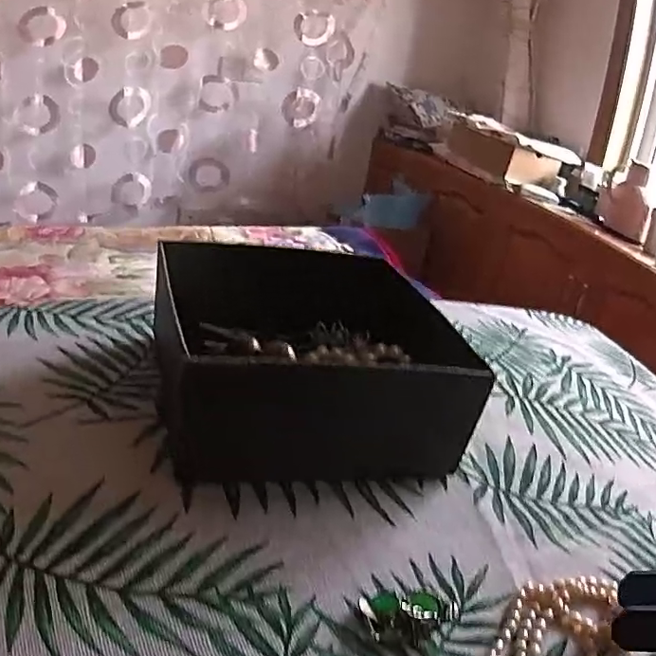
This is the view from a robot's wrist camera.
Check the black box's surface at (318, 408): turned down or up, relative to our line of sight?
Down.
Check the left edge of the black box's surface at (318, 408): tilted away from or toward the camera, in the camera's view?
Toward.
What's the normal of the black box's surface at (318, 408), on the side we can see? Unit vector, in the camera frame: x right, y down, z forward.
x=0.30, y=0.47, z=-0.83
